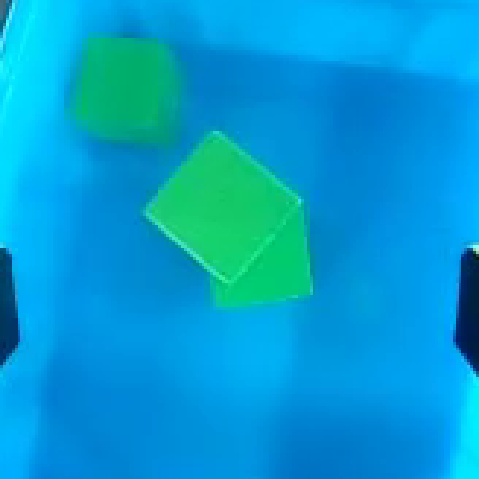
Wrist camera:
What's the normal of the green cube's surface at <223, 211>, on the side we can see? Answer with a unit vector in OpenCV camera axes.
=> [-0.08, -0.07, -0.99]
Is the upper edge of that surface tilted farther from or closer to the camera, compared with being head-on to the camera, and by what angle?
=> Farther by 7 deg
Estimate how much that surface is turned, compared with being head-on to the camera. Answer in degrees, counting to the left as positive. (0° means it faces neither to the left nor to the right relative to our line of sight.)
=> 6
